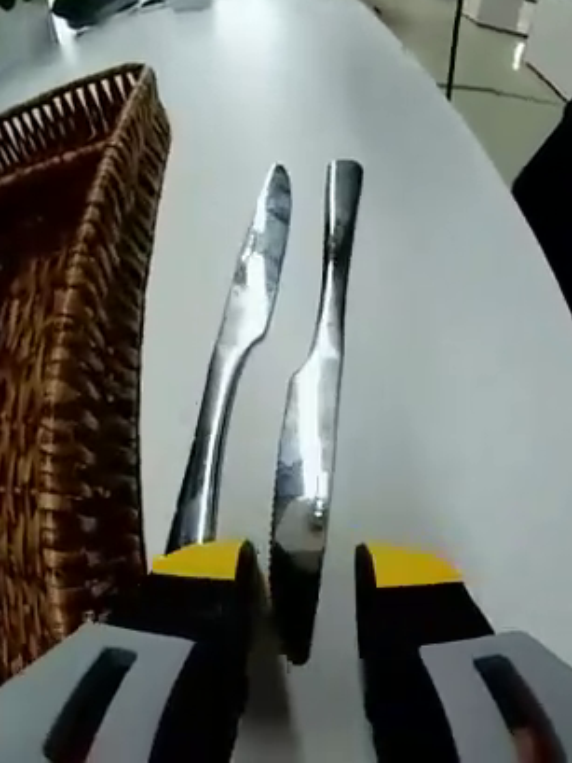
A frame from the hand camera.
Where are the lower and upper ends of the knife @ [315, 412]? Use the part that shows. [280, 661] and [346, 160]
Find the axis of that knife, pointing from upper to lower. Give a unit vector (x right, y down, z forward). (-0.15, 0.93, -0.33)
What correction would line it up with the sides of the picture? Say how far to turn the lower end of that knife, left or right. Turn it right by 8°
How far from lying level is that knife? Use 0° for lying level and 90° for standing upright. 0°
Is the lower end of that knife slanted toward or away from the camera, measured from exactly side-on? Toward
